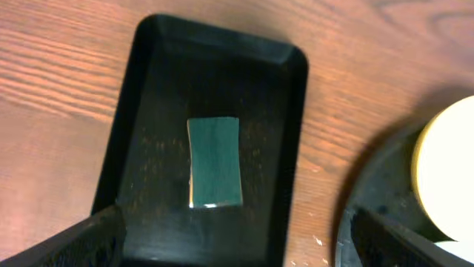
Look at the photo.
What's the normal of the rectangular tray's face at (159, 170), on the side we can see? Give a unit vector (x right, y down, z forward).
x=0.14, y=-0.14, z=-0.98

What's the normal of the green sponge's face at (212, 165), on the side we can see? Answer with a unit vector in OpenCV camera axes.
x=0.13, y=-0.13, z=-0.98

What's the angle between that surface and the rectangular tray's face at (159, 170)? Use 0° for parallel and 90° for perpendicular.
0°

